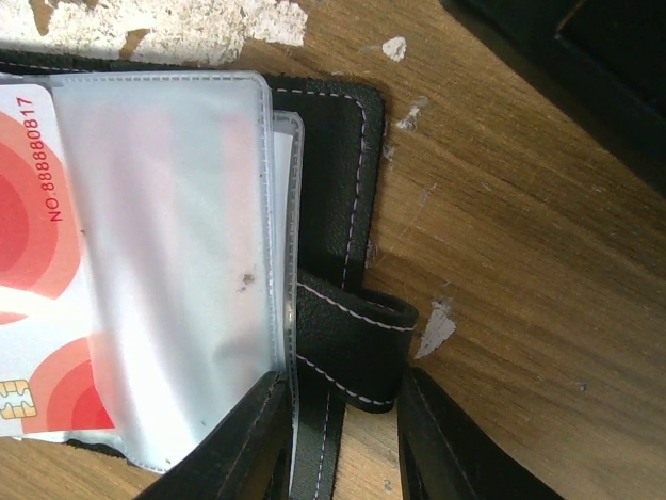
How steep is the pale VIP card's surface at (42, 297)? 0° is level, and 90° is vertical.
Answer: 9 deg
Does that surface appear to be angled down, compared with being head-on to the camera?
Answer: yes
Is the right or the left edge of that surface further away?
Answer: the left edge
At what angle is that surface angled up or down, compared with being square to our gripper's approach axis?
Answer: 9 deg up
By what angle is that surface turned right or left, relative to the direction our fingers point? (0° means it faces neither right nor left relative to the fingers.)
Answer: 4 deg left
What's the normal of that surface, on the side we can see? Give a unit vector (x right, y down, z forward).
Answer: [-0.09, 0.29, -0.95]
